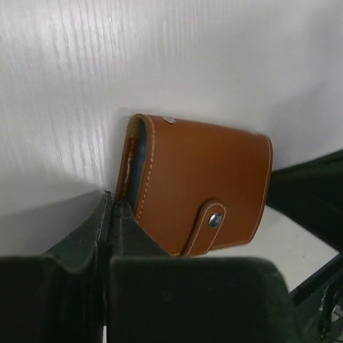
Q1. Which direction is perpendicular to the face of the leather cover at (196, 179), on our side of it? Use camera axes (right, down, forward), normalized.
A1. [0.59, 0.22, -0.77]

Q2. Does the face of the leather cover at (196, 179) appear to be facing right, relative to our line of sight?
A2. yes

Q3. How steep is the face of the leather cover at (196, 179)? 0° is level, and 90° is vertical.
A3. 4 deg

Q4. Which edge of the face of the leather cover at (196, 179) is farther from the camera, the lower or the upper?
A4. lower

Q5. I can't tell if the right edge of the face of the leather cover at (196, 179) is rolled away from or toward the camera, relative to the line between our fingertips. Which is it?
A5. away

